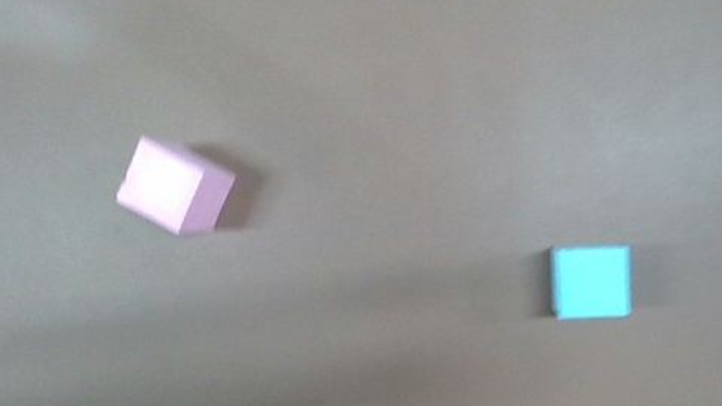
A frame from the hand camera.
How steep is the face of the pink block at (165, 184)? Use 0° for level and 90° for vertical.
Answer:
2°
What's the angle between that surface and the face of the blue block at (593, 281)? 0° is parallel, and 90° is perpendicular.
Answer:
1°
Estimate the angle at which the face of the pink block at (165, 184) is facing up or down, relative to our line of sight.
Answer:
3° up
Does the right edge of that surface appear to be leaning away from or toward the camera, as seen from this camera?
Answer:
toward the camera
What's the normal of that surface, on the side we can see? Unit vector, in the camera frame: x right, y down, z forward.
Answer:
(-0.24, -0.03, -0.97)
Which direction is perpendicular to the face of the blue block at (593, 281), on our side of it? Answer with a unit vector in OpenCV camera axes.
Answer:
(-0.26, -0.04, -0.97)
